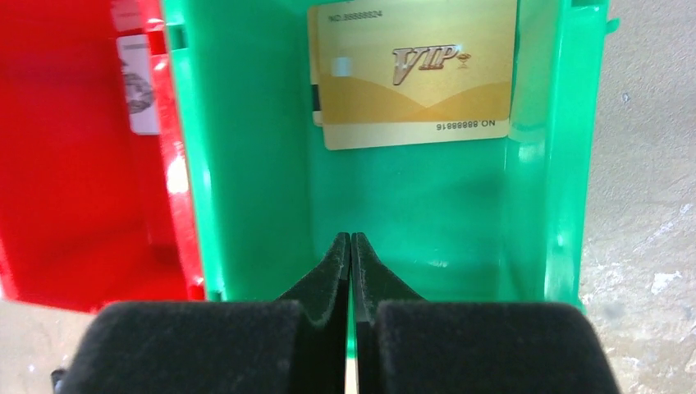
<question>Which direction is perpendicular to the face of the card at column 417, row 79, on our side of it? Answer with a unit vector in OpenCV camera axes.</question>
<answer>x=-0.30, y=0.27, z=-0.91</answer>
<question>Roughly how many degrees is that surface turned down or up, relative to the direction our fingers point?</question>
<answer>34 deg up</answer>
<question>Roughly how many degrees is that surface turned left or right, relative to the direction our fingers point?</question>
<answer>20 deg left</answer>
